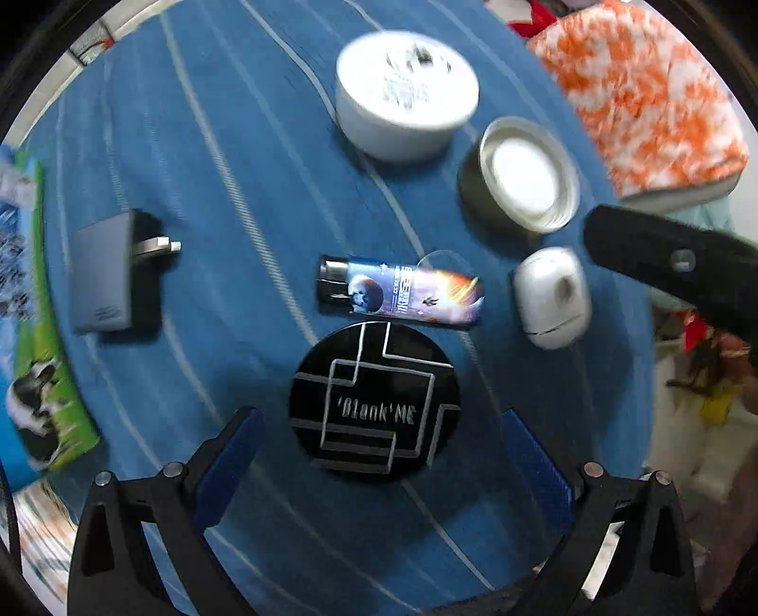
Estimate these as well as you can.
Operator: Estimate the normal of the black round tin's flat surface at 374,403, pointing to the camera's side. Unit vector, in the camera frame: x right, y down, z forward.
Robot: (0.13, 0.03, -0.99)
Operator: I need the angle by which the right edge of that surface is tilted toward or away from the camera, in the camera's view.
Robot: away from the camera by 7°
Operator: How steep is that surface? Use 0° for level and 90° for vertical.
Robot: 0°
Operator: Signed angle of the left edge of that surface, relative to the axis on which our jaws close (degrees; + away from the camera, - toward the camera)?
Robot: -7
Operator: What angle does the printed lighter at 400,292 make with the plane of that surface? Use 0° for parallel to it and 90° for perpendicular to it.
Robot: 1°
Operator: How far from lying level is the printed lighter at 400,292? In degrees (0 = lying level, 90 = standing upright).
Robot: 1°
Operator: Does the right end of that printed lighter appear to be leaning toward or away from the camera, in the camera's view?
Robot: away from the camera
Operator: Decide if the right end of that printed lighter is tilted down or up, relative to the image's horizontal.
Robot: down
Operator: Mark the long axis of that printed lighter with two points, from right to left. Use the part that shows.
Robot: 483,306 and 317,280
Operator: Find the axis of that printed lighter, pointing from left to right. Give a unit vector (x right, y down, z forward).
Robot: (0.98, 0.14, 0.15)
